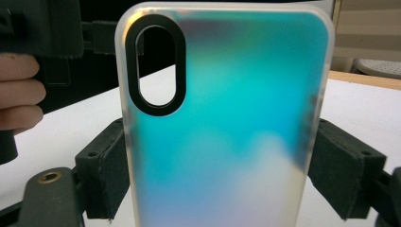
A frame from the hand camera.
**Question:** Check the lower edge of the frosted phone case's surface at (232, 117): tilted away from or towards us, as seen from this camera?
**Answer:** away

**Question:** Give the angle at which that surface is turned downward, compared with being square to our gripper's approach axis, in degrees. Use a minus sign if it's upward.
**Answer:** 1

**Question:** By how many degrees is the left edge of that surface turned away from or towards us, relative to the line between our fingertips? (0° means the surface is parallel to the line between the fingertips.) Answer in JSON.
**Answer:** {"direction": "towards", "degrees": 4}

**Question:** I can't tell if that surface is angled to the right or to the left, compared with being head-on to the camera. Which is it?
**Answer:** right

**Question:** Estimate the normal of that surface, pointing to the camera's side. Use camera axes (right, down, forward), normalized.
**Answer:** x=0.08, y=0.32, z=-0.94

